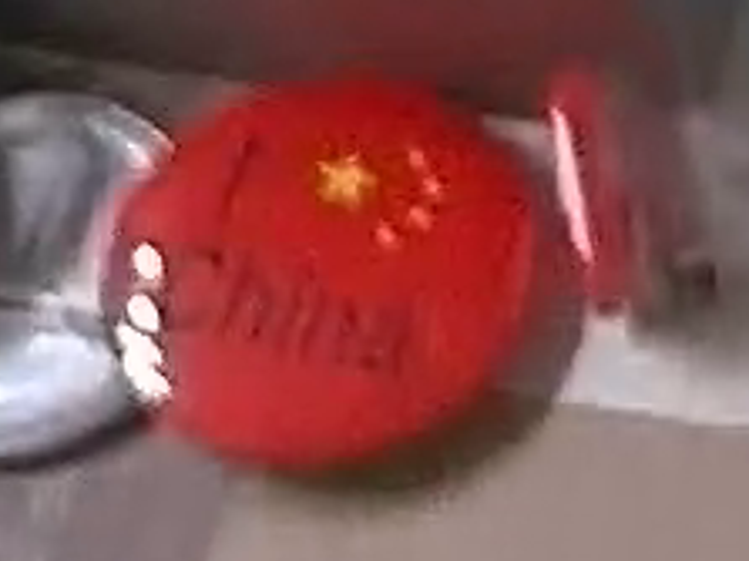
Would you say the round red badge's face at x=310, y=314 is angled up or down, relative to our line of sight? up
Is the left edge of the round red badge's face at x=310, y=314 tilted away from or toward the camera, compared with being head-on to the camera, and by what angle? away by 16°
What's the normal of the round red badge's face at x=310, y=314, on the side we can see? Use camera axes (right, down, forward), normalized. [-0.23, -0.44, -0.87]
